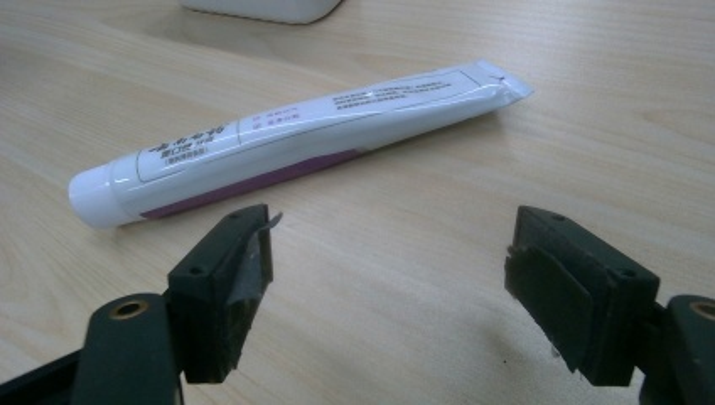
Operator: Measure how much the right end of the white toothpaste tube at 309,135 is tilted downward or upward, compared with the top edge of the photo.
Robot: Up by 17 degrees.
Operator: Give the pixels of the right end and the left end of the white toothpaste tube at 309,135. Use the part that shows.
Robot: 528,71 and 73,206
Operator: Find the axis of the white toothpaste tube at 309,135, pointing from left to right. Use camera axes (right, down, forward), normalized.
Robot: x=0.96, y=-0.29, z=0.04
